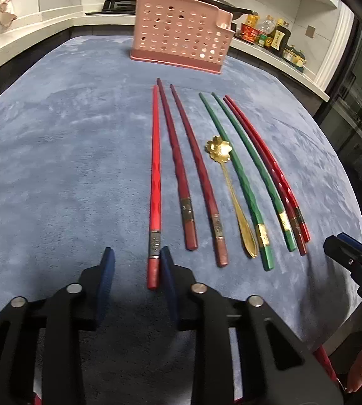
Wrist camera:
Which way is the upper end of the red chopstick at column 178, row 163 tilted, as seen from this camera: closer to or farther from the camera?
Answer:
farther
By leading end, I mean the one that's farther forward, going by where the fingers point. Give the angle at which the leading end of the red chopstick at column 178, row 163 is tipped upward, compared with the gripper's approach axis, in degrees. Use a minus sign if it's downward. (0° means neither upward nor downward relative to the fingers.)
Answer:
47
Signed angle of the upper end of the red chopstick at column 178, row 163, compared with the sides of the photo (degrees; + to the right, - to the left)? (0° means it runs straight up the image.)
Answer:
-11
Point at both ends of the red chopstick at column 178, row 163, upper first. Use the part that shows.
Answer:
column 158, row 78 and column 192, row 250
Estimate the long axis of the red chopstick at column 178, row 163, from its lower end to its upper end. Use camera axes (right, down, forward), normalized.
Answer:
[-0.13, -0.88, 0.45]
